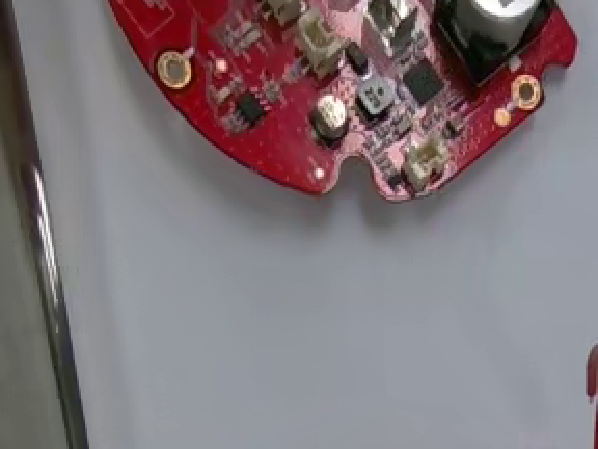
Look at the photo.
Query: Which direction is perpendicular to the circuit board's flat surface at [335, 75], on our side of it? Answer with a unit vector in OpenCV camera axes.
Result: (-0.01, -0.22, -0.97)
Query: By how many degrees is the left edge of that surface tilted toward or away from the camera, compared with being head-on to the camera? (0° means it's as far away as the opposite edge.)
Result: 3 deg toward
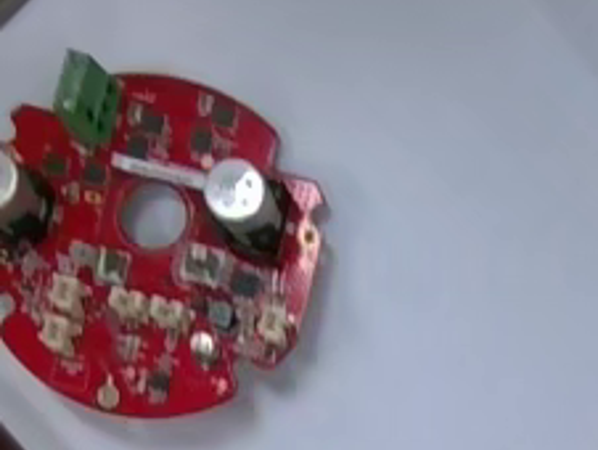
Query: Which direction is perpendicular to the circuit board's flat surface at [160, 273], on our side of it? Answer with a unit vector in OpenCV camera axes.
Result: (-0.25, -0.41, -0.88)
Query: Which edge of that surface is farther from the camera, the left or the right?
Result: left
